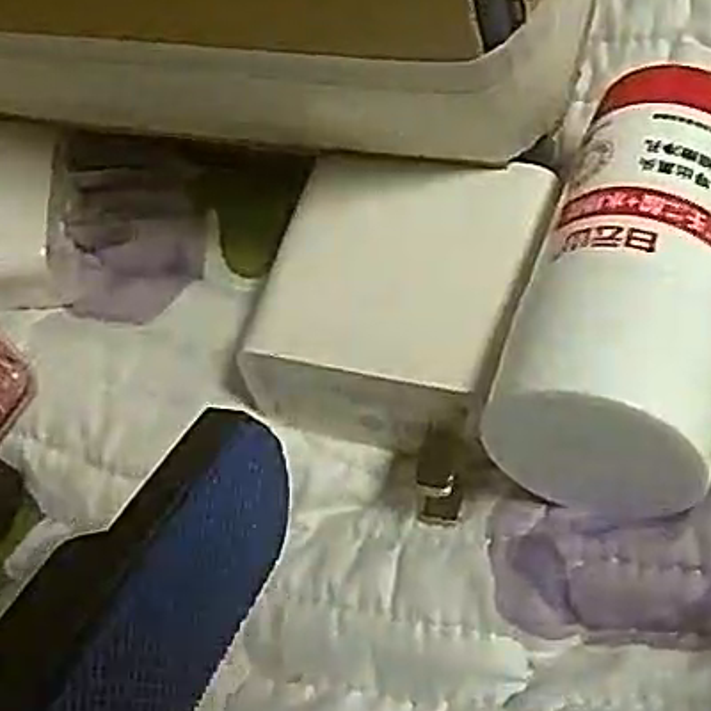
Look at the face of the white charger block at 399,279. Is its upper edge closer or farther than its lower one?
Farther
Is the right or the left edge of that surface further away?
Left
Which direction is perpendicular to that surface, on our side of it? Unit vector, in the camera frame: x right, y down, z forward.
[-0.20, -0.43, -0.88]
